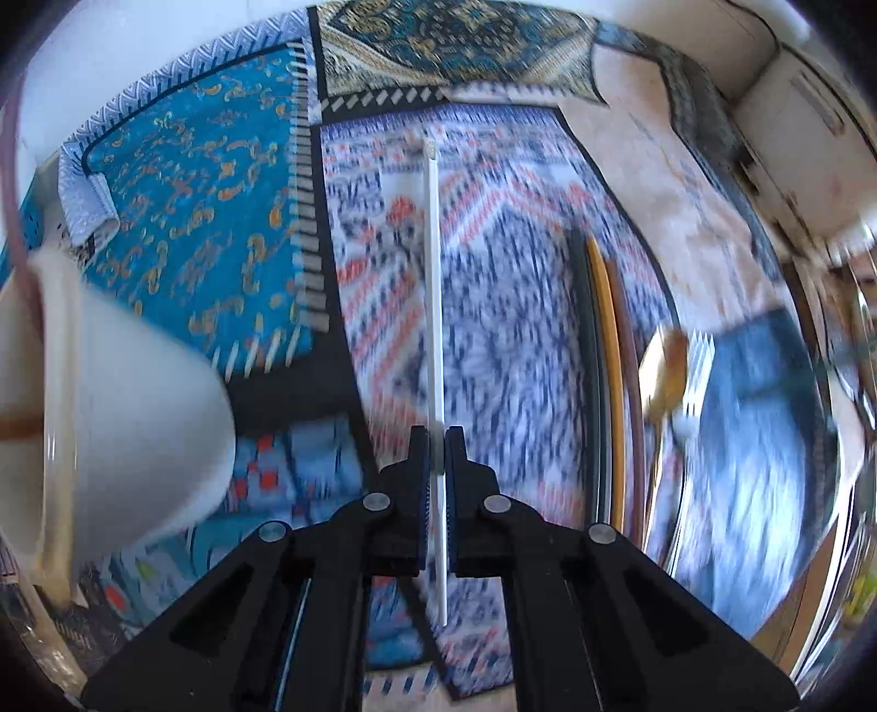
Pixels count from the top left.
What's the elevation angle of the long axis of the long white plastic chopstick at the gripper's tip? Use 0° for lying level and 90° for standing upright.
3°
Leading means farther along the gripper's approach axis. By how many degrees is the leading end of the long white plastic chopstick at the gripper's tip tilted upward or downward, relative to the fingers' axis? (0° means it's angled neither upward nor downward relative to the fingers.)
upward by 63°
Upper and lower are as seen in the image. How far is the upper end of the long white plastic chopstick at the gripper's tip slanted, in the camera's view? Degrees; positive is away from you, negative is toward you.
11
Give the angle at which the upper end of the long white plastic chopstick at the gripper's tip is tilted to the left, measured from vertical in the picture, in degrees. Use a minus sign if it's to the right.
1
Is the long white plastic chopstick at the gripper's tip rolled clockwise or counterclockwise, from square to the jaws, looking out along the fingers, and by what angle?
counterclockwise by 2°
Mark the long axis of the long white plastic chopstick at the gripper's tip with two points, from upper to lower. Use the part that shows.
431,137 and 441,626
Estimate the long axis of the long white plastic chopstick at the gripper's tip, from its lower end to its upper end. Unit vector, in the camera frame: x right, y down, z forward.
x=-0.02, y=-0.98, z=0.19
